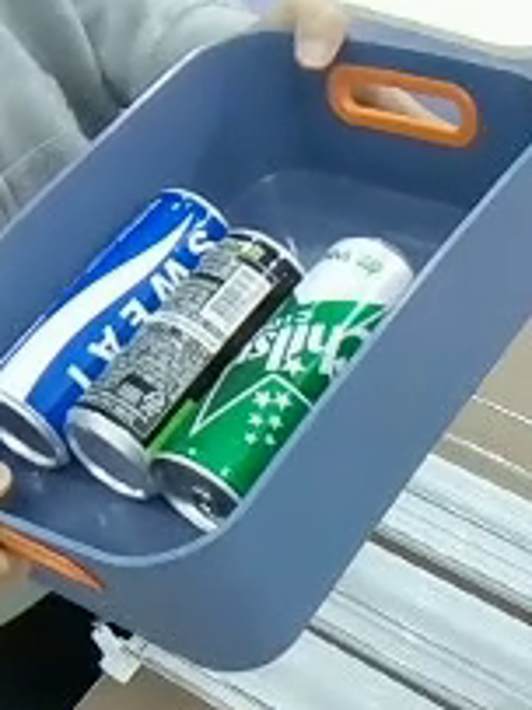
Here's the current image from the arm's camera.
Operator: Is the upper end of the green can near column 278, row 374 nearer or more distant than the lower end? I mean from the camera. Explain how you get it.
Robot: Ends: upper column 389, row 246; lower column 171, row 505
Axis, lower to upper (right, down, forward): [0.60, -0.71, 0.38]
Result: More distant
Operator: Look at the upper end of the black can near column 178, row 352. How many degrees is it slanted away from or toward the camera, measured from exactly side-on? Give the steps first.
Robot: Ends: upper column 279, row 242; lower column 80, row 465
Axis, lower to upper (right, down, forward): [0.60, -0.70, 0.40]
Result: Away by 21°
